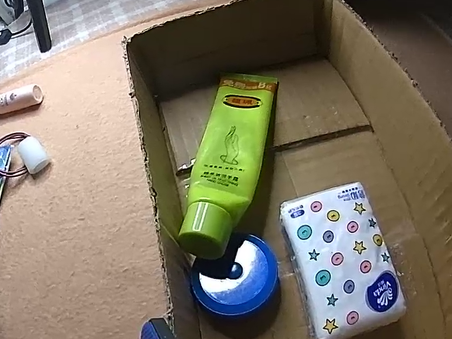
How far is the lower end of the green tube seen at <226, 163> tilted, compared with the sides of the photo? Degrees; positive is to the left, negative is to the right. 16
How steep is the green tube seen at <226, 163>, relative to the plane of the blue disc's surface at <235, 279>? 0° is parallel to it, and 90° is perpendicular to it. 9°
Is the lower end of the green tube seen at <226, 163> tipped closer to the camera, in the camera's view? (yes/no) yes
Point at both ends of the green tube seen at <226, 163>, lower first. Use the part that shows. <196, 256> and <249, 69>
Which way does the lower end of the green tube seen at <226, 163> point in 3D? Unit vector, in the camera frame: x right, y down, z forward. x=-0.22, y=0.70, z=-0.68
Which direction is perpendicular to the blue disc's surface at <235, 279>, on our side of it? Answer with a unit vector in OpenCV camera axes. x=-0.10, y=-0.58, z=-0.81
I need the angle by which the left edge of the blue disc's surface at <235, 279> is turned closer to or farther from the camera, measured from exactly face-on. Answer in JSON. {"direction": "farther", "degrees": 3}
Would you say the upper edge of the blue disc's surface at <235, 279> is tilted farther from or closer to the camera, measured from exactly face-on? farther
